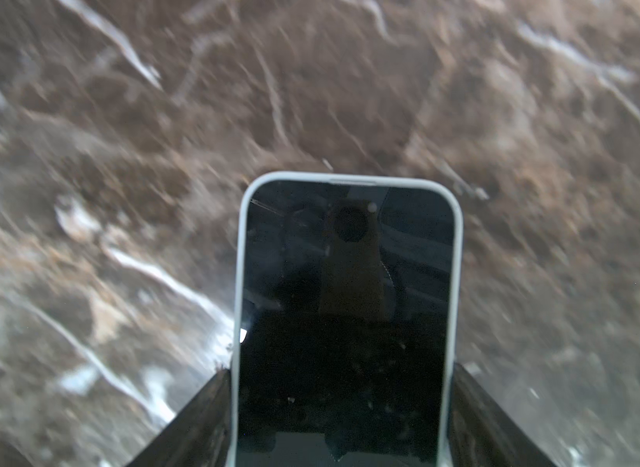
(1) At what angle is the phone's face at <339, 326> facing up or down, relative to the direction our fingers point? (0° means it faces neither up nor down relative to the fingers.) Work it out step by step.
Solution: Normal (right, down, forward): [-0.08, -0.04, -1.00]
Fingers: [0.07, -0.45, 0.89]
Result: 29 deg up
